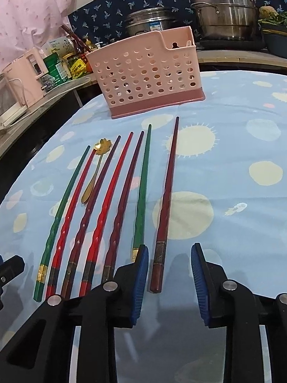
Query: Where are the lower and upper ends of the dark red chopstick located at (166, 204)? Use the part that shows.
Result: (155, 293) and (177, 116)
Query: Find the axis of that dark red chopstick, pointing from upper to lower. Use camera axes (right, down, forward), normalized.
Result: [-0.18, 0.76, -0.62]
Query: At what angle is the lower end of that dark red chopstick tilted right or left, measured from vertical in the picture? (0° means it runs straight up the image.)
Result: 7 degrees left
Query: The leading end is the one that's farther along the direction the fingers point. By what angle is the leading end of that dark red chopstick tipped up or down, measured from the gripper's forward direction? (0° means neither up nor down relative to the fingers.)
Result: 39 degrees up
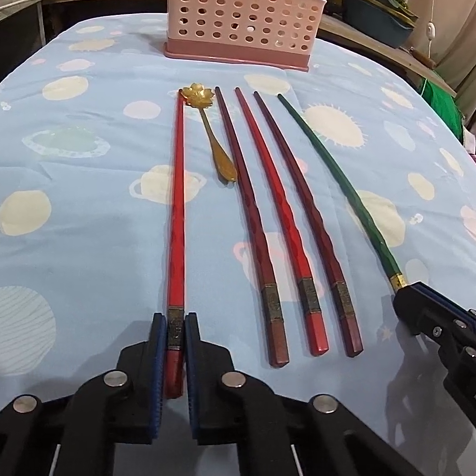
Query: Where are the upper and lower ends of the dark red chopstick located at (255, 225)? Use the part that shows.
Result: (216, 87) and (281, 366)
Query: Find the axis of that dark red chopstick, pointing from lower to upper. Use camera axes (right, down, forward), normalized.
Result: [-0.15, -0.83, 0.54]
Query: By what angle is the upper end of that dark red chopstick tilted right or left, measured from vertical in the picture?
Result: 13 degrees left
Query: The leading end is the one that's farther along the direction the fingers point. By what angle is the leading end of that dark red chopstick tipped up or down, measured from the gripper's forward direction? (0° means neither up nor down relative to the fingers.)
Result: 41 degrees up
